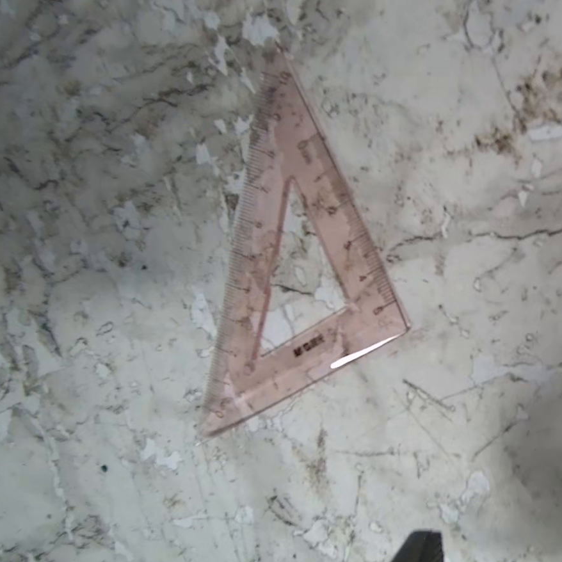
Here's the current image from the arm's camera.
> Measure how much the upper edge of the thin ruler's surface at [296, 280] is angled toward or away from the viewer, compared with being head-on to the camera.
toward the viewer by 4°
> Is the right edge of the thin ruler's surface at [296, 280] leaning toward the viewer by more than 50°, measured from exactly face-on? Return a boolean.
false
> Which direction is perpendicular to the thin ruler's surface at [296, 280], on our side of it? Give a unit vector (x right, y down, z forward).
(-0.68, 0.05, -0.73)
